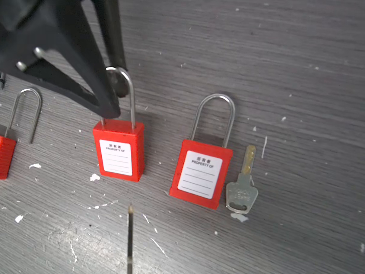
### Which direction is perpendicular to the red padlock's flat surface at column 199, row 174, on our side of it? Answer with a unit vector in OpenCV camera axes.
(-0.05, -0.22, -0.98)

